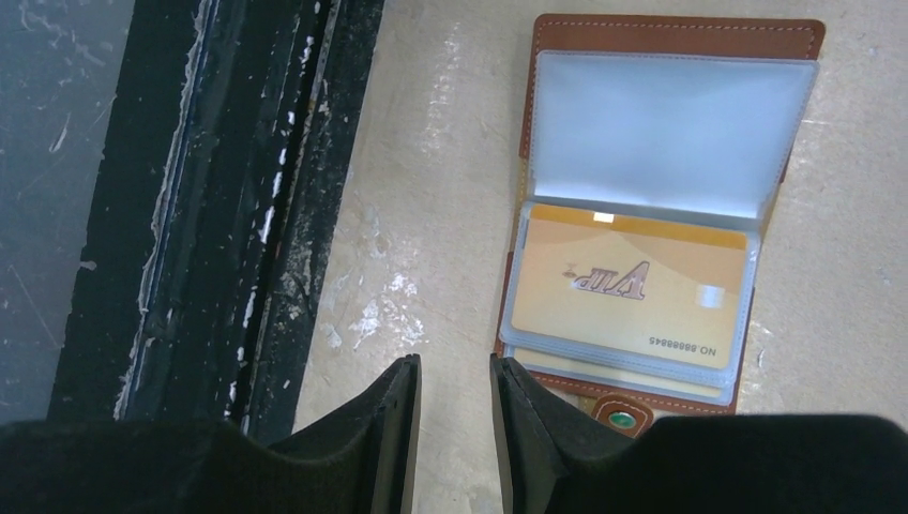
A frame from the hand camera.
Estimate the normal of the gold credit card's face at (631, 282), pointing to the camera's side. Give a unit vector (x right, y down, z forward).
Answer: (-0.23, -0.06, -0.97)
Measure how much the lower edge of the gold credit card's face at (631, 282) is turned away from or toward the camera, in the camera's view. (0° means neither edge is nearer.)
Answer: 0 degrees.
